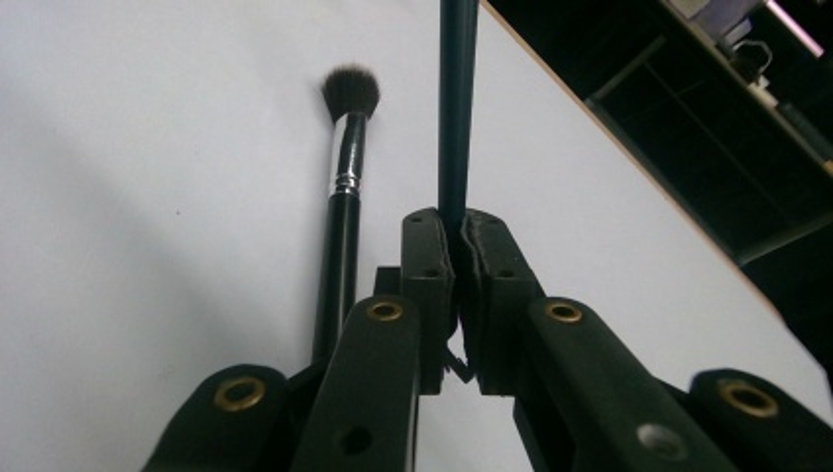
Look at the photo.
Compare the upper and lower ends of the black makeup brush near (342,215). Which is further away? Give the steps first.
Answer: Ends: upper (355,65); lower (330,361)
Axis, lower to upper (right, down, forward): (-0.04, -0.80, 0.59)
Result: Upper.
